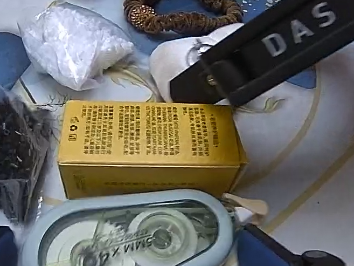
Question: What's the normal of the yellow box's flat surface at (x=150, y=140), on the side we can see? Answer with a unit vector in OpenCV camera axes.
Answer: x=0.12, y=-0.61, z=-0.78

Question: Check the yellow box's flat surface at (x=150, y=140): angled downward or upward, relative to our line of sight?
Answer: Upward

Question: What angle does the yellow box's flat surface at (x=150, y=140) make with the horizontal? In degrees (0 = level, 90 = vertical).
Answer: 1 deg

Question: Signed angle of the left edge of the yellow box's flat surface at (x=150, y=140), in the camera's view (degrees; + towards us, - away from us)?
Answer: 5

